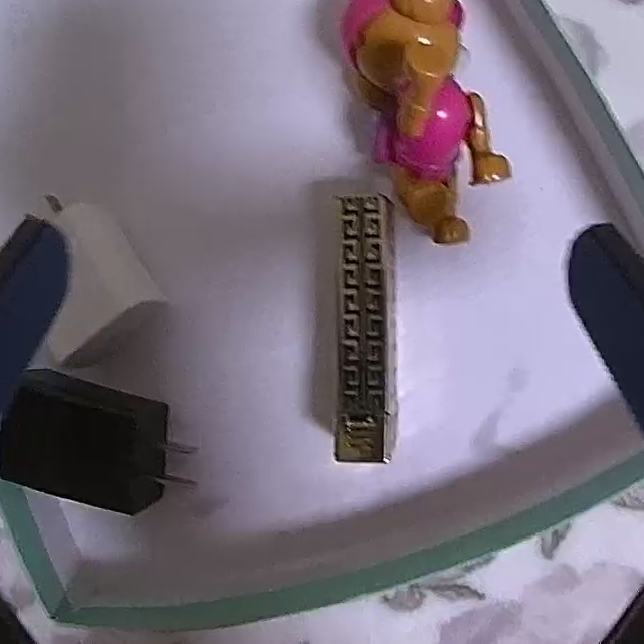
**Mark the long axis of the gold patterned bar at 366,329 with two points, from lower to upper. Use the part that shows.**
364,462 and 366,194

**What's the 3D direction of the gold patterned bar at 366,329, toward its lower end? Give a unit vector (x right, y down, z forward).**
(-0.01, 1.00, 0.02)

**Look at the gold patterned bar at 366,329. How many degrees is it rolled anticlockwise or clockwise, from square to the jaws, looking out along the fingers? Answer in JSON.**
{"direction": "clockwise", "degrees": 1}

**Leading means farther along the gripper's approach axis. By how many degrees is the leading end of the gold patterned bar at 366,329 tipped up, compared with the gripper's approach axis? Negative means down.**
51

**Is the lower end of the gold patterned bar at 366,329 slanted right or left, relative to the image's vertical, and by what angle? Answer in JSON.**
{"direction": "none", "degrees": 0}

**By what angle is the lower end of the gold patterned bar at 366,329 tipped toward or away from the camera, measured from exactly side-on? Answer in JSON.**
{"direction": "away", "degrees": 2}

